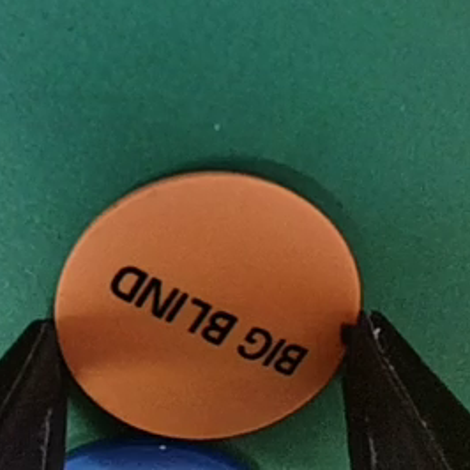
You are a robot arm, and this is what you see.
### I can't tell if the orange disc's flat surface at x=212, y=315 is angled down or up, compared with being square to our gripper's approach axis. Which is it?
Up.

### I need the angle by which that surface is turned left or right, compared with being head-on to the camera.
Right by 3 deg.

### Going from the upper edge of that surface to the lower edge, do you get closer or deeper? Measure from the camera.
Deeper.

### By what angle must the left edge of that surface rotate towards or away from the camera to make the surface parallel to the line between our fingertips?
Turn it away from the camera by 1 deg.

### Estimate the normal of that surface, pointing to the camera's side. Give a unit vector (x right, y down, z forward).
(0.08, 0.29, -0.95)

